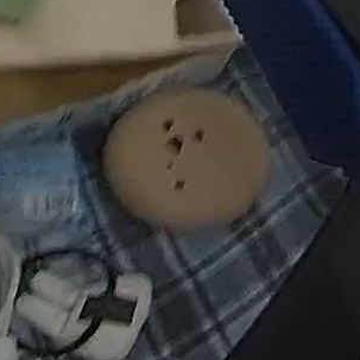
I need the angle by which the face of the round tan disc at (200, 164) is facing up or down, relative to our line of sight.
29° up.
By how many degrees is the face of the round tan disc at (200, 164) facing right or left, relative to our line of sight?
19° right.
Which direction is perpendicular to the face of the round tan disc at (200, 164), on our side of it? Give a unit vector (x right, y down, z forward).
(0.28, -0.44, -0.85)
